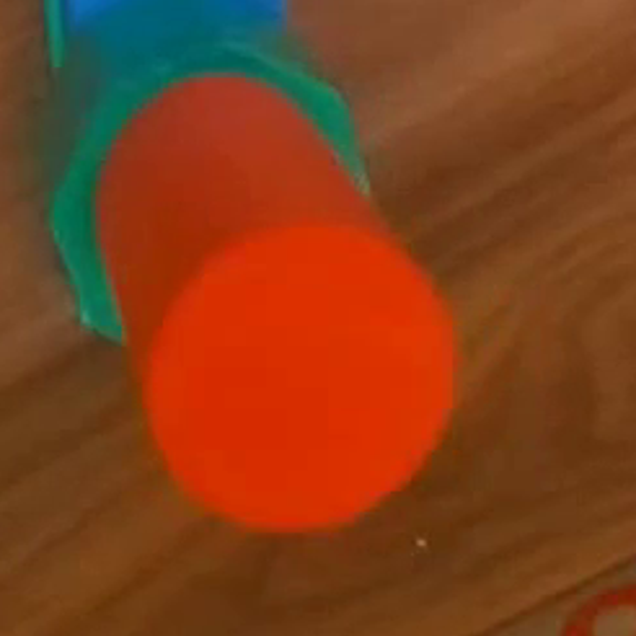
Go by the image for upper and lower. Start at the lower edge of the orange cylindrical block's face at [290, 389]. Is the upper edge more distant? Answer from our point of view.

No.

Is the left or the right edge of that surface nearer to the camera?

Left.

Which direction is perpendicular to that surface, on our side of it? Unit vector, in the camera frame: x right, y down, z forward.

x=0.15, y=0.39, z=-0.91

